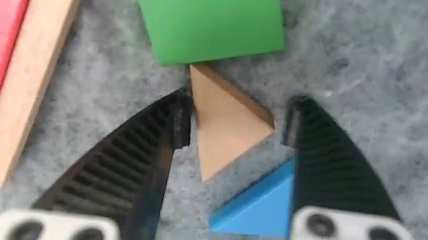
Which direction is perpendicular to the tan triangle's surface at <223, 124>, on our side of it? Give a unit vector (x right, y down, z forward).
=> x=-0.10, y=0.63, z=-0.77
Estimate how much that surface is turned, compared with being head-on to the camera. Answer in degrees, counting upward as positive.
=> -40
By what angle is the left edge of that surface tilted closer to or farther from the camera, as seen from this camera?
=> 6 degrees farther from the camera
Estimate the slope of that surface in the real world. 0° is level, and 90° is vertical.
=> 2 degrees
